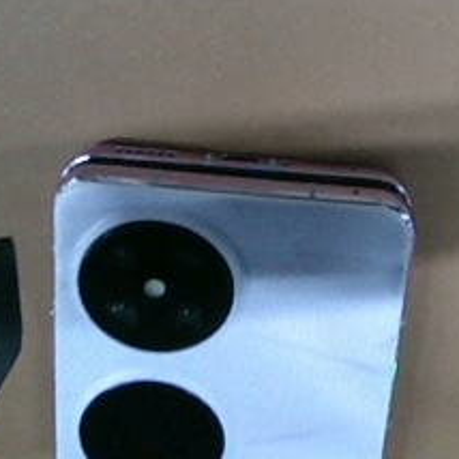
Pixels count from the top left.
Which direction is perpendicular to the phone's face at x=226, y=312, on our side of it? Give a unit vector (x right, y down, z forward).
(-0.13, 0.54, -0.83)
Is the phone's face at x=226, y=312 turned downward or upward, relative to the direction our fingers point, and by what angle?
Downward by 7 deg
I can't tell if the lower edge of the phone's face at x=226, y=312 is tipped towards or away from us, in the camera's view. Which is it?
Away from us
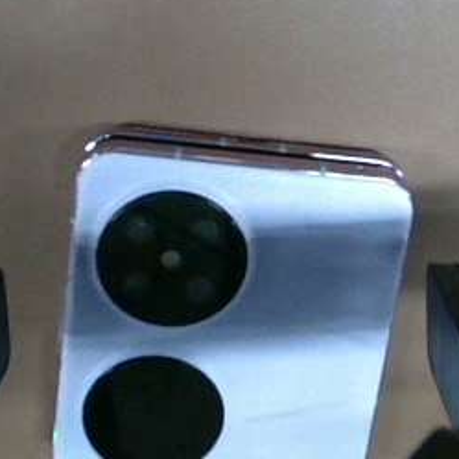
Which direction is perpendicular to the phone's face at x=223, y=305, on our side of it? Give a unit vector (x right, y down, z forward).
(0.04, 0.47, -0.88)
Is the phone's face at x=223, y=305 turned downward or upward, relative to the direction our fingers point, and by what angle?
Downward by 5 deg
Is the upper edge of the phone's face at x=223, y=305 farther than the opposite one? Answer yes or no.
No
